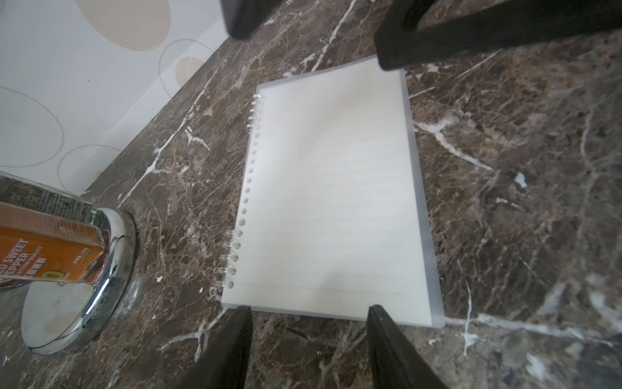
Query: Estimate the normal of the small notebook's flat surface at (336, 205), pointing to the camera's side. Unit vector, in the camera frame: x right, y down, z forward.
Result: x=-0.36, y=-0.39, z=-0.85
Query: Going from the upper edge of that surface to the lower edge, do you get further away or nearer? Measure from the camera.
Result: Nearer.
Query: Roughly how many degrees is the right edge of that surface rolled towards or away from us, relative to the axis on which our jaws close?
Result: 21° towards.
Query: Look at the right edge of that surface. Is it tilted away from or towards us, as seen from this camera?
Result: Towards.
